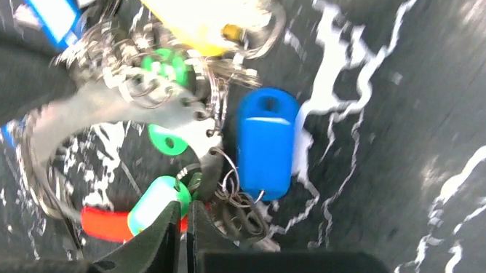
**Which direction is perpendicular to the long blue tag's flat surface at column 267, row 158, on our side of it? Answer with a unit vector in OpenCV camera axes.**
(-0.23, 0.36, -0.90)

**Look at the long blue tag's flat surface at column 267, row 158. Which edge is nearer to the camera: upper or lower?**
Upper

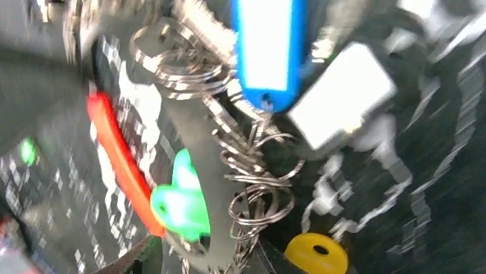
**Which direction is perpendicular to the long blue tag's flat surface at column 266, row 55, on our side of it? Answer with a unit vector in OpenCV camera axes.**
(-0.49, 0.33, -0.80)

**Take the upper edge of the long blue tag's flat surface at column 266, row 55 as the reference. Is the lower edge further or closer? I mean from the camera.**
Further

